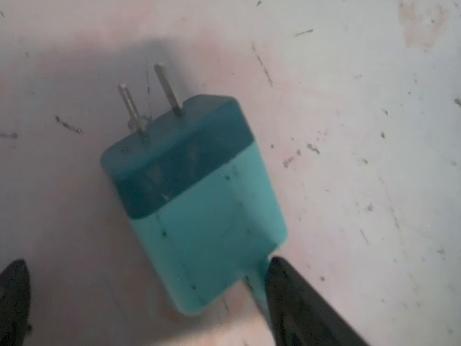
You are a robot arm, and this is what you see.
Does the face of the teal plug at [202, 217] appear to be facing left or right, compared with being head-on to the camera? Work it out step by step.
Normal (right, down, forward): (0.47, 0.20, -0.86)
Result: right
